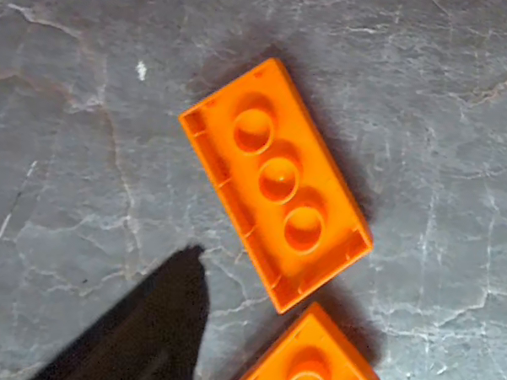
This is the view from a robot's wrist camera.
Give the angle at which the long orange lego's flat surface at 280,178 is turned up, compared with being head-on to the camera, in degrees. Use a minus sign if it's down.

-13

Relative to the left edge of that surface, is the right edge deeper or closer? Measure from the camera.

Closer.

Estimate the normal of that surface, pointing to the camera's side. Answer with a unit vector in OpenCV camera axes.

[-0.28, 0.22, -0.93]

